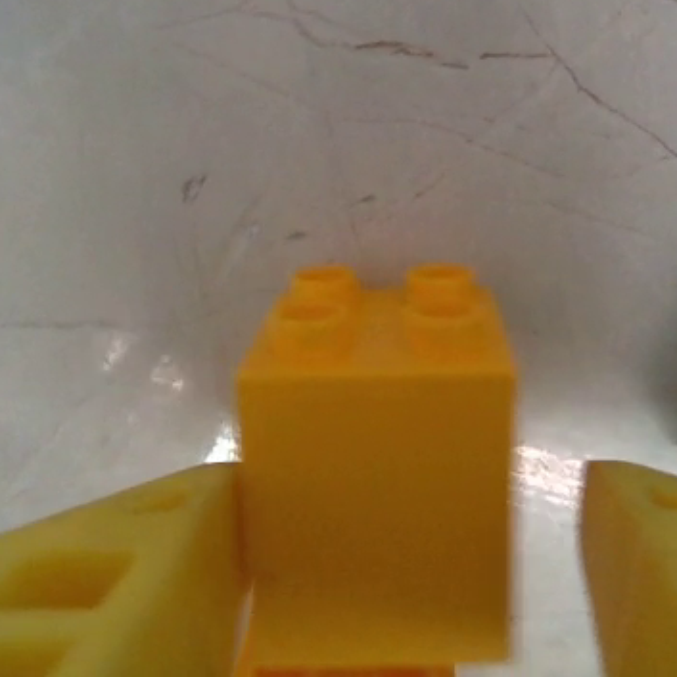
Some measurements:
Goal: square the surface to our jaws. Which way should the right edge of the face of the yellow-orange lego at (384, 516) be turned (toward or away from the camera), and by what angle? 0 degrees
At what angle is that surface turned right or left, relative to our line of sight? 1 degree left
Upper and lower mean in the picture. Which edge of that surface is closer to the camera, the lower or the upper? Upper
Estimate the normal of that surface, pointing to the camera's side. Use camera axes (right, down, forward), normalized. (-0.08, 0.33, -0.94)
